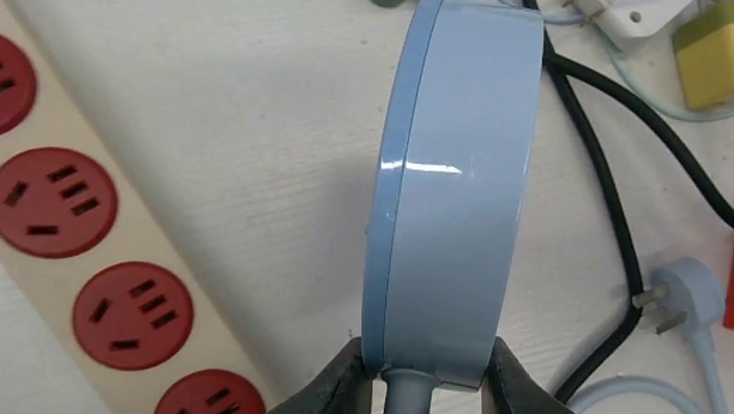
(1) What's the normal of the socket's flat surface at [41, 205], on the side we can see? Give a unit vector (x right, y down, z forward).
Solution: (0.17, -0.14, -0.98)
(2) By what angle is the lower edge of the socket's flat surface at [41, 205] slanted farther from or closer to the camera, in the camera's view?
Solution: Closer to the camera by 8°.
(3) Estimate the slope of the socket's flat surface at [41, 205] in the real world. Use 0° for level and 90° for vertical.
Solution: 1°.
